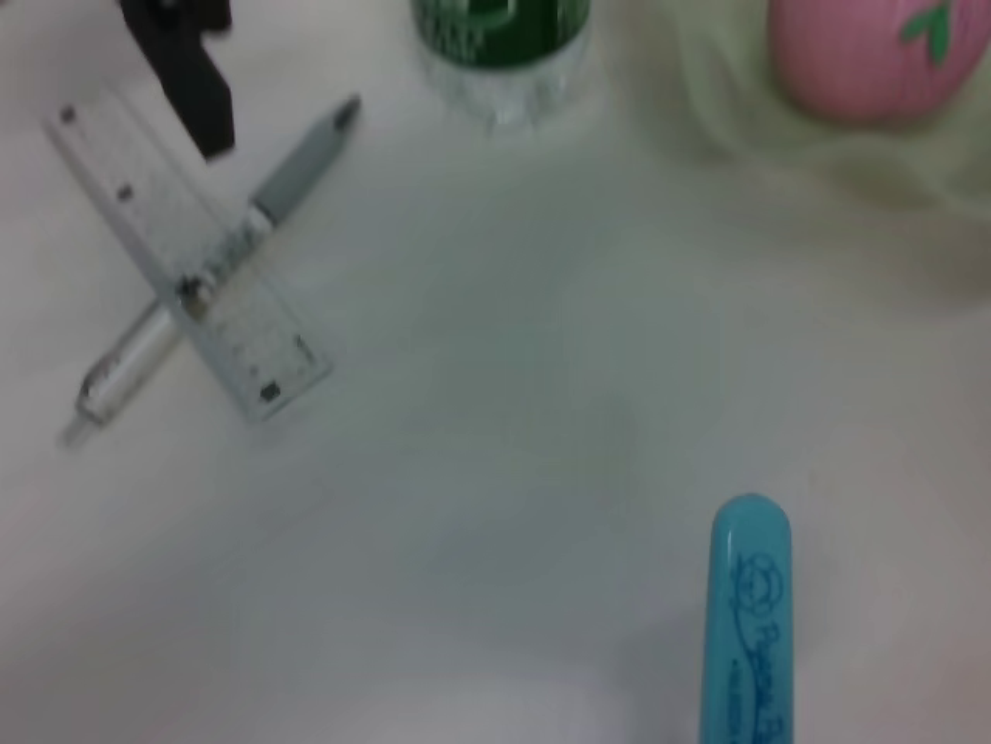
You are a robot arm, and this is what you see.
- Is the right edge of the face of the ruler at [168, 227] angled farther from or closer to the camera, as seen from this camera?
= closer to the camera
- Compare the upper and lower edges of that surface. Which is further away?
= the upper edge
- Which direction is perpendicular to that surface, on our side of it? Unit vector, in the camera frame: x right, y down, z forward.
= x=-0.07, y=-0.41, z=-0.91
